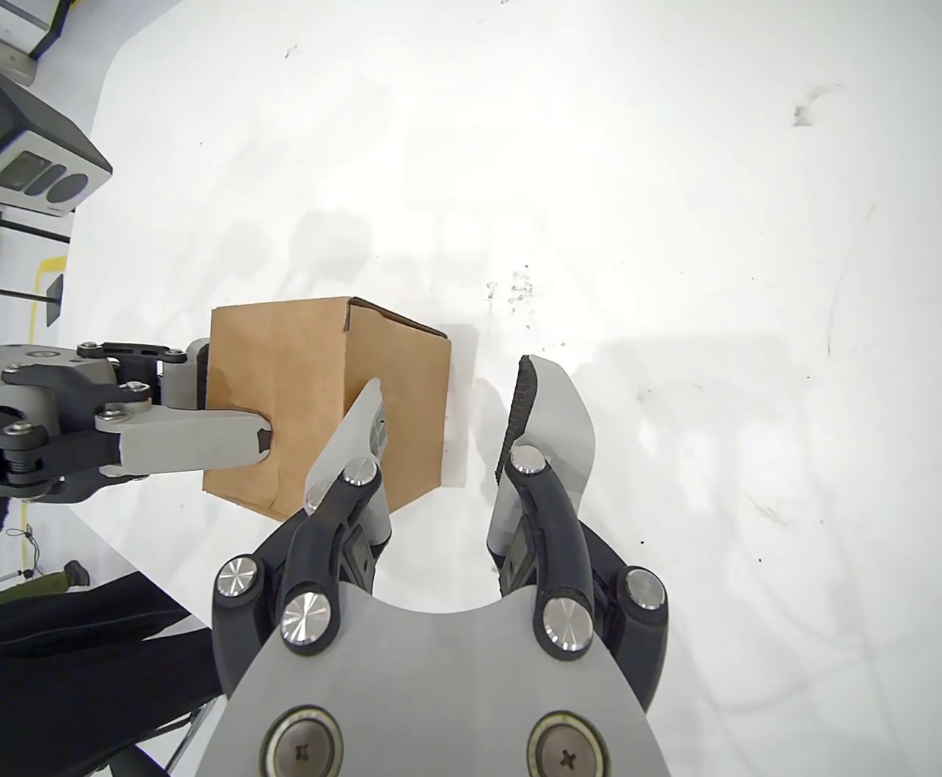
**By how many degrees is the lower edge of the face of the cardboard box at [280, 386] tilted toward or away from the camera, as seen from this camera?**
5° away from the camera.

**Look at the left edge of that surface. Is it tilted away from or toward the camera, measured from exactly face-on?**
Away from the camera.

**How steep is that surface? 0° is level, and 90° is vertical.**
4°.

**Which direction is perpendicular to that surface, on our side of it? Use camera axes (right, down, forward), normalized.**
[-0.37, 0.07, -0.93]

